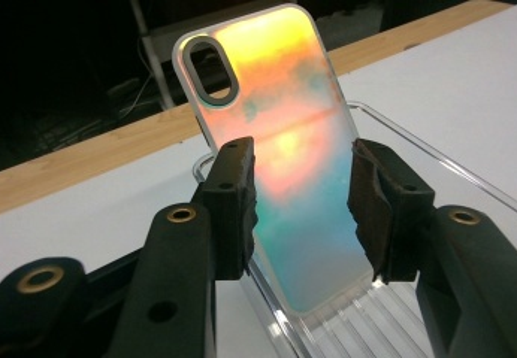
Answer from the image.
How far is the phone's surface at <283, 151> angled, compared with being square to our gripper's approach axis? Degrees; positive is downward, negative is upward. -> -17
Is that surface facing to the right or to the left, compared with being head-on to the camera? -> To the right
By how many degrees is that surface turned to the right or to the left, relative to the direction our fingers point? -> 18 degrees to the right
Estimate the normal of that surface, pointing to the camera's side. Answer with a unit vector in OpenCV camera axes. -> [0.23, 0.01, -0.97]
